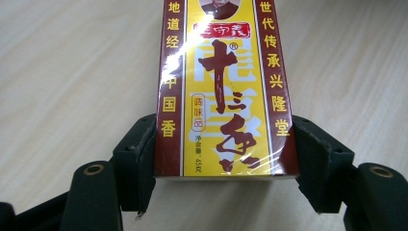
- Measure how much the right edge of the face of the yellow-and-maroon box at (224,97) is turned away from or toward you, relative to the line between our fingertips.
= 0°.
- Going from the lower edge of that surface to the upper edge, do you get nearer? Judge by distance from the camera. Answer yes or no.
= No.
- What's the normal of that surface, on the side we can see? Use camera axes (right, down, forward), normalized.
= x=-0.01, y=-0.31, z=-0.95
